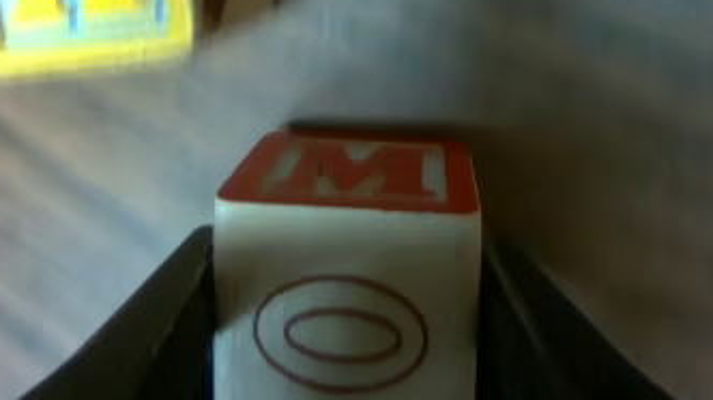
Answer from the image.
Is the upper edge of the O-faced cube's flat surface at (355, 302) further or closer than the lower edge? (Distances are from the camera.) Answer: Closer.
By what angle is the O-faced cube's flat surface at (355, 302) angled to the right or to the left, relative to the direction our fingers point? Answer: 4° to the left.
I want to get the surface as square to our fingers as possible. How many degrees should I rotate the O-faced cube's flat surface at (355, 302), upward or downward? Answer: Turn it 18° downward.
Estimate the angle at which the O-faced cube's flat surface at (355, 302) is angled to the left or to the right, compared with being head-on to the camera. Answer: 3° to the left.
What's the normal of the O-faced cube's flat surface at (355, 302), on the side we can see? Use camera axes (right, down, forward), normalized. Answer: [-0.05, 0.37, -0.93]
